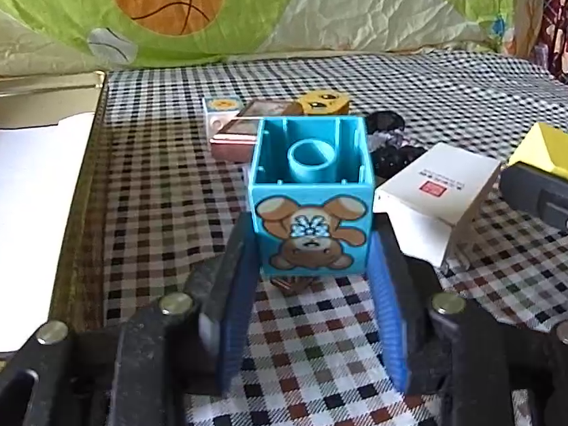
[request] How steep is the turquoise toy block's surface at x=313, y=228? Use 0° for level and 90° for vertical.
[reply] 82°
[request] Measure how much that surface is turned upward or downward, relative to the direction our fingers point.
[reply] Down by 15°
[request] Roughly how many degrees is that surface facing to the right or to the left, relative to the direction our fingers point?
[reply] 0°
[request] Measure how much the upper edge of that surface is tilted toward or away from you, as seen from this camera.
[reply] Toward by 45°
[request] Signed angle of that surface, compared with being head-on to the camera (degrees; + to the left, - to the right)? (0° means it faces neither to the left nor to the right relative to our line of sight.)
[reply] 0
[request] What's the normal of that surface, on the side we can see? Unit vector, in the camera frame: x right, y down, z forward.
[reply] x=-0.05, y=0.68, z=-0.73
